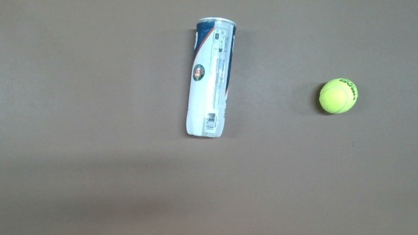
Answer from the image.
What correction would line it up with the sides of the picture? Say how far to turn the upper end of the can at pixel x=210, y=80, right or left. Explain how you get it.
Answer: Ends: upper x=218, y=17; lower x=202, y=136
Result: turn it left by 8°
